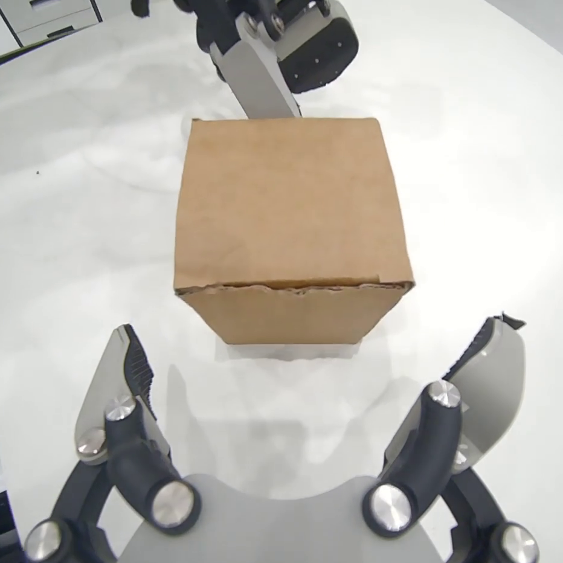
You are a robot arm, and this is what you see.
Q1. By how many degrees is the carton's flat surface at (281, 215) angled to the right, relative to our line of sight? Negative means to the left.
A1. -3

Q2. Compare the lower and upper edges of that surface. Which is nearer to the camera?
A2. The lower edge.

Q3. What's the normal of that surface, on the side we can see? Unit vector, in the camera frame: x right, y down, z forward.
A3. (-0.04, -0.47, -0.88)

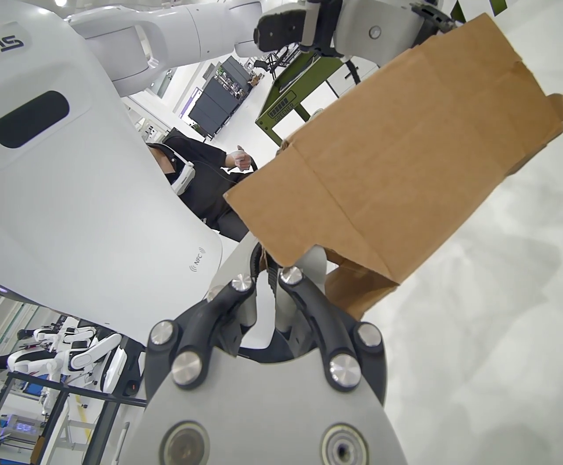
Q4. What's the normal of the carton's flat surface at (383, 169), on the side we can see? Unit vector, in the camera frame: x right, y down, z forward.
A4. (0.05, 0.03, -1.00)

